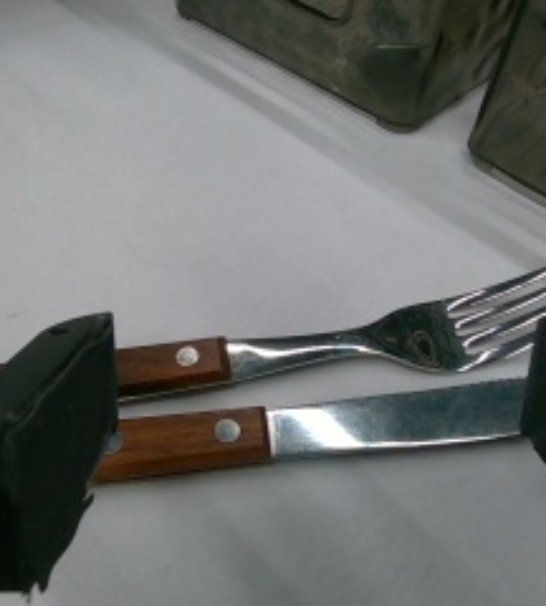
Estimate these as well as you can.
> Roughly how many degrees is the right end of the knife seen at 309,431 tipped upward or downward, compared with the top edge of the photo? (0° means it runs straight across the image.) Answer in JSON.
{"direction": "up", "degrees": 6}
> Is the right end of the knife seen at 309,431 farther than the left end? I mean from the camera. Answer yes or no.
yes
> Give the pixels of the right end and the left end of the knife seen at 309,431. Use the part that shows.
531,409 and 96,452
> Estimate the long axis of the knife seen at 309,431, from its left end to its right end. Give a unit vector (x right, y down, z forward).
[0.98, -0.06, 0.16]
